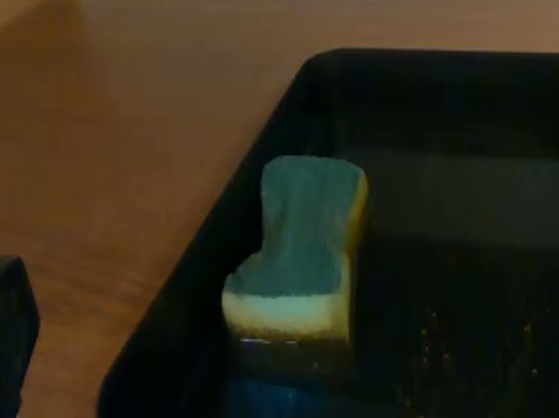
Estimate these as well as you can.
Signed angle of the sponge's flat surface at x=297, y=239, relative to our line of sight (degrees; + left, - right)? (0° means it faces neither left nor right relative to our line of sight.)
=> 11
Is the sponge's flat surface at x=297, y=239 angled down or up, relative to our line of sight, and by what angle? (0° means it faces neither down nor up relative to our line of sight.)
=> 41 degrees up.
